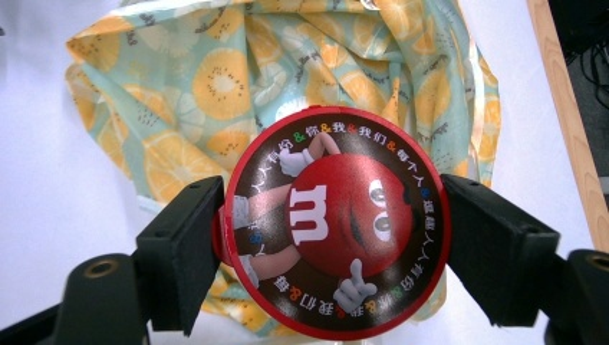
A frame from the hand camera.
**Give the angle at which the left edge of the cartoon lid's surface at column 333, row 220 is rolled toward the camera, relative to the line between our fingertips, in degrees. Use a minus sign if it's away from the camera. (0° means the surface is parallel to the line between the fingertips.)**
3

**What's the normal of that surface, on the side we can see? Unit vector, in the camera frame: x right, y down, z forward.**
x=0.06, y=-0.08, z=-0.99

